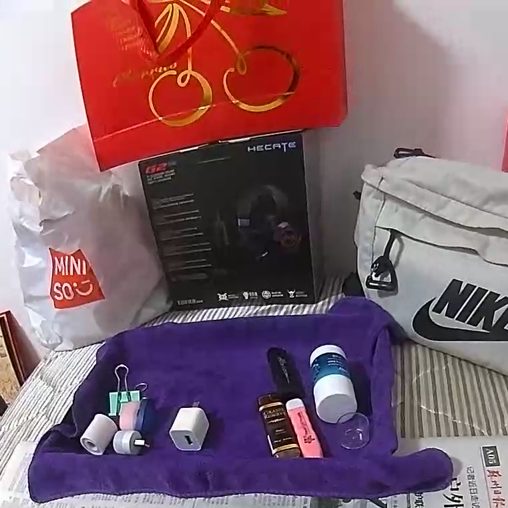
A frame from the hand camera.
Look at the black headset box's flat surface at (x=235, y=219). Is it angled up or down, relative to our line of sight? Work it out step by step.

Normal (right, down, forward): (-0.25, 0.40, -0.88)
Result: down

